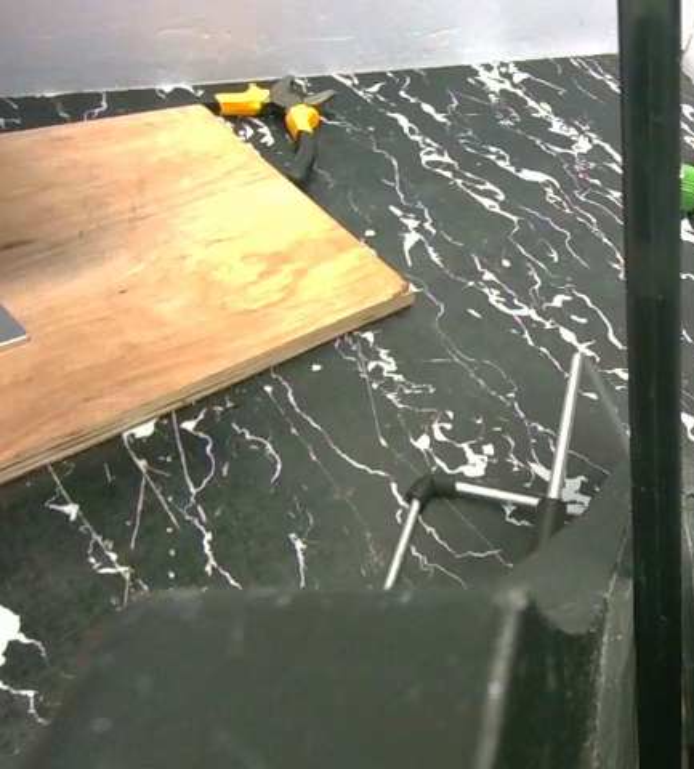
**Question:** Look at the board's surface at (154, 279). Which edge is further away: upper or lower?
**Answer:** Upper

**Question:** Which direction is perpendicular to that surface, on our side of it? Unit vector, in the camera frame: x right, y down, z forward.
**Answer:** (0.01, -0.66, -0.75)

